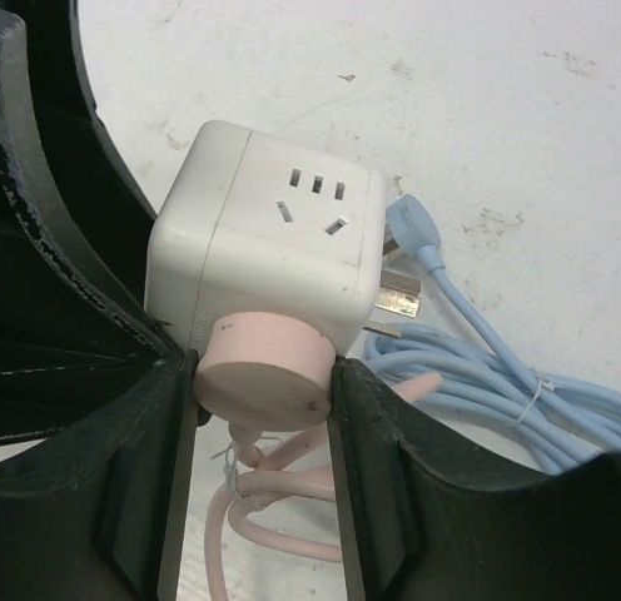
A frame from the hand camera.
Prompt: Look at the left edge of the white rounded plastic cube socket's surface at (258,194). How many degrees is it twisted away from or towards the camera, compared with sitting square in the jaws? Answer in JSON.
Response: {"direction": "towards", "degrees": 10}

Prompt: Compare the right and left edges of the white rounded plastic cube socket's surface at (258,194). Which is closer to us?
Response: The left edge.

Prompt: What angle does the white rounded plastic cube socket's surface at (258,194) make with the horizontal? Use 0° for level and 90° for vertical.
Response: 22°.

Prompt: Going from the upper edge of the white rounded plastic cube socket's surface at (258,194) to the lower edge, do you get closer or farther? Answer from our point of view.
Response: Closer.

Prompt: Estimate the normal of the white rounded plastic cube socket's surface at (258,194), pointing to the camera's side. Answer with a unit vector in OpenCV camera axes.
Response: x=0.23, y=-0.56, z=-0.80

